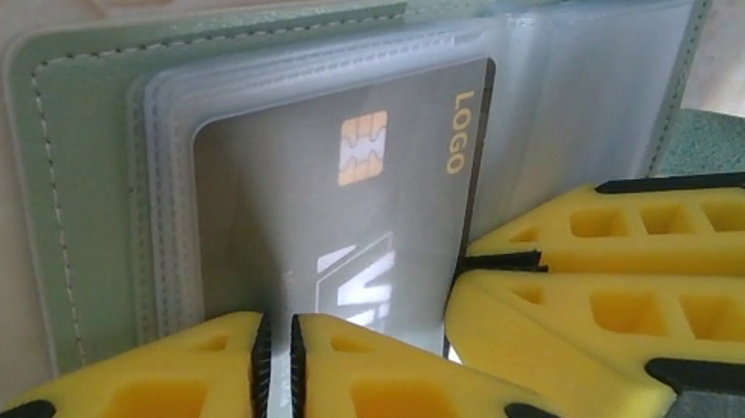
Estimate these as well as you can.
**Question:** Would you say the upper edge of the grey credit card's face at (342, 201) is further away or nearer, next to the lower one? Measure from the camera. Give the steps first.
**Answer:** Normal (right, down, forward): x=0.62, y=0.41, z=-0.67
Result: Nearer.

